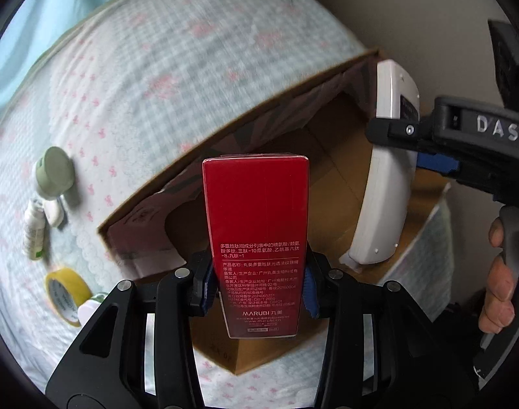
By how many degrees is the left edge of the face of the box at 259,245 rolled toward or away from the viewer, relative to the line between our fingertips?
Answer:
toward by 1°
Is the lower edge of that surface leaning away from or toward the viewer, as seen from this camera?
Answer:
away
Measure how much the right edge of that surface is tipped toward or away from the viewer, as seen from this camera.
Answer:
away by 2°
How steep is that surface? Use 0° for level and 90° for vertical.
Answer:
12°
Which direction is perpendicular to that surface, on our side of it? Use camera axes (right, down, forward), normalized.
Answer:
x=0.04, y=0.24, z=-0.97
